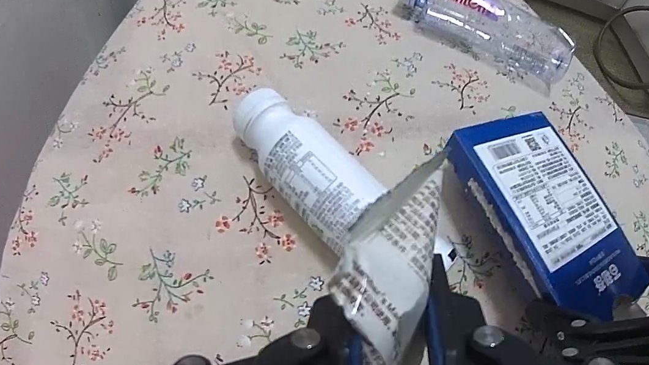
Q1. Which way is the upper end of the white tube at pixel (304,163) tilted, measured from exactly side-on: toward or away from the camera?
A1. away from the camera

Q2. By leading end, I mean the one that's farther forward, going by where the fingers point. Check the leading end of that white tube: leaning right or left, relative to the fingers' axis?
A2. left

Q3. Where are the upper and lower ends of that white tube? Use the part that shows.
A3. (245,95) and (365,230)

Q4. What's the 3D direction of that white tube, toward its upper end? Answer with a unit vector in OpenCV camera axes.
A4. (-0.63, -0.69, 0.36)

